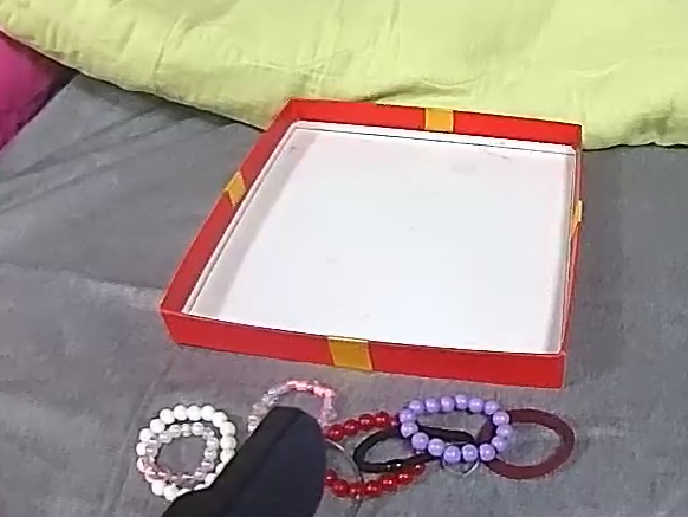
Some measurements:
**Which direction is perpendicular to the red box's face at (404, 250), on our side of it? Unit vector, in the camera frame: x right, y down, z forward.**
[-0.12, -0.74, -0.66]

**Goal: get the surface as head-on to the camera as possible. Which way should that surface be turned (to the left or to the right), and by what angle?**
Turn it 6 deg right

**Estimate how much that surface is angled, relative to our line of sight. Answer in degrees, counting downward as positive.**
-49

